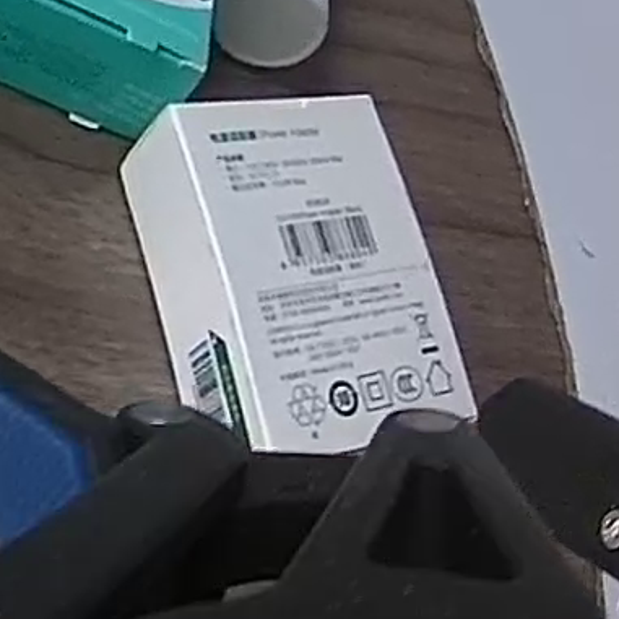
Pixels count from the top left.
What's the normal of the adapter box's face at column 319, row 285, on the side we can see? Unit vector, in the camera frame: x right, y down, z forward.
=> x=0.56, y=-0.39, z=-0.74
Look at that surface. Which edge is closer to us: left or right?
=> left
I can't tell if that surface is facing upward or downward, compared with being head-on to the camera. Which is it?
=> up
